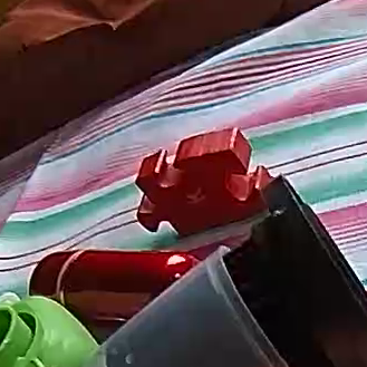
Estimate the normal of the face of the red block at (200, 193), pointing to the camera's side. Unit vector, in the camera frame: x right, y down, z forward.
x=-0.18, y=0.46, z=-0.87
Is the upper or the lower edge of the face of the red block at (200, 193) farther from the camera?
Lower
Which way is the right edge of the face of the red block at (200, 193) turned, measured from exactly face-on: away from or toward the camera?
Toward
